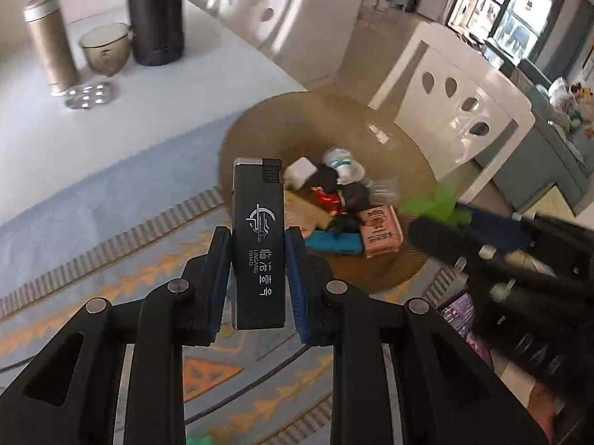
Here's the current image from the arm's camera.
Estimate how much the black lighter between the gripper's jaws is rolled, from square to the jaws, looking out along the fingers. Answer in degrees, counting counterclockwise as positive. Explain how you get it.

Ends: upper (258,157); lower (260,329)
Axis, lower to upper (right, down, forward): (-0.05, -0.99, 0.15)
Fingers: (-0.15, -0.46, 0.88)
Result: 1

